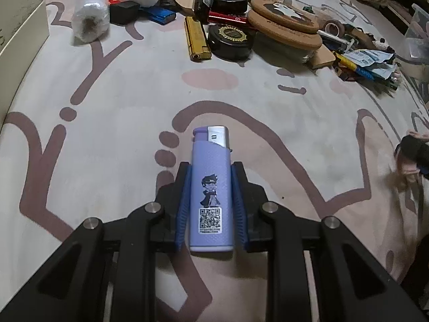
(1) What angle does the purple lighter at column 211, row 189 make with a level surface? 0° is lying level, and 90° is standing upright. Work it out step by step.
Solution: Ends: upper column 212, row 126; lower column 211, row 252
Axis, lower to upper (right, down, forward): (0.00, -0.92, 0.39)
Up: (0.22, -0.42, -0.88)
Result: 2 degrees
